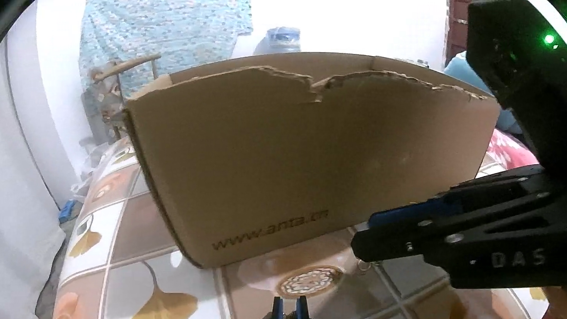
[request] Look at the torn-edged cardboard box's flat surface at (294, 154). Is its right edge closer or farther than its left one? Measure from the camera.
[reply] farther
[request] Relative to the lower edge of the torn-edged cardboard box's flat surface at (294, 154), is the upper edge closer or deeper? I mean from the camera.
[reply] closer
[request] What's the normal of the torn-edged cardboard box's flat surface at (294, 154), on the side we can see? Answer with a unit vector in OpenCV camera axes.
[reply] [0.34, 0.46, -0.82]
